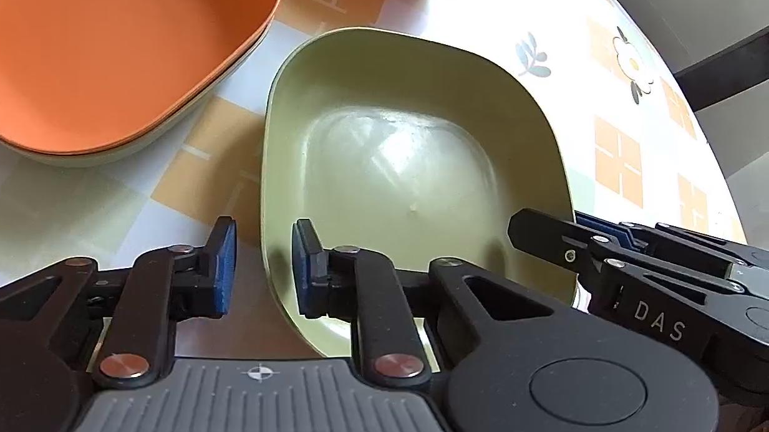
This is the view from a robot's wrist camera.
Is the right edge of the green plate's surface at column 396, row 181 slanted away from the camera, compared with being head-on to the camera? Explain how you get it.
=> Normal (right, down, forward): [0.41, -0.27, -0.87]
Result: yes
